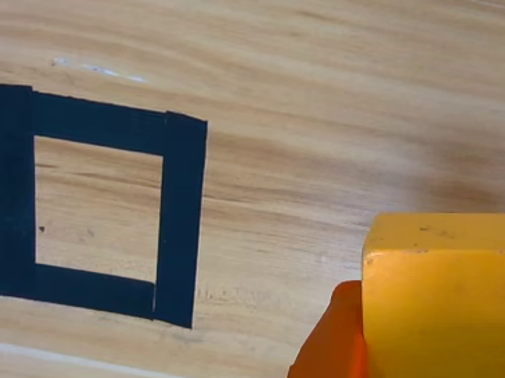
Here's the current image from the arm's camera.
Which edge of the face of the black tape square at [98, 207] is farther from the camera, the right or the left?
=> left
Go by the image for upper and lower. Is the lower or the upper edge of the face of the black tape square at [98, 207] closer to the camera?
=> upper
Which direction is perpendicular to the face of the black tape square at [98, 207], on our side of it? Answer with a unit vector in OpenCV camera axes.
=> [-0.36, 0.10, -0.93]
